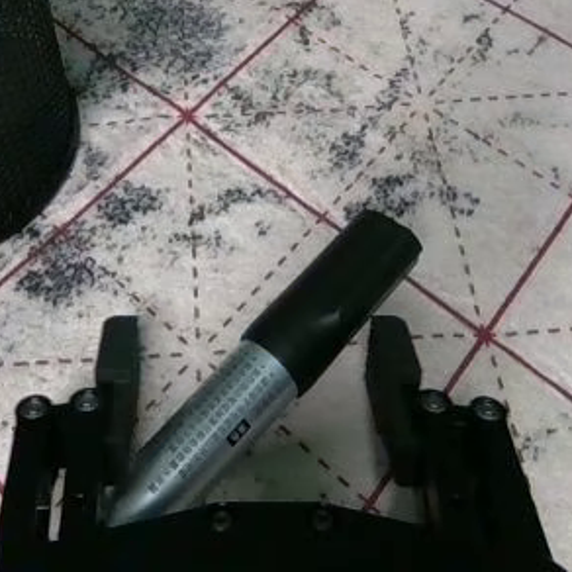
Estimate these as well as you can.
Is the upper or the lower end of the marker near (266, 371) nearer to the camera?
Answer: lower
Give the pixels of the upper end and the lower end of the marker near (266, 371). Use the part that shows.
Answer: (399, 222) and (118, 534)
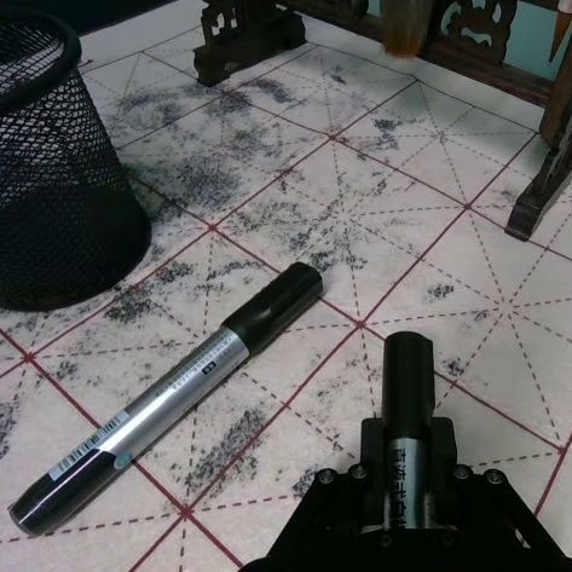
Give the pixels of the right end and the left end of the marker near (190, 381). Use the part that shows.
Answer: (316, 270) and (21, 528)
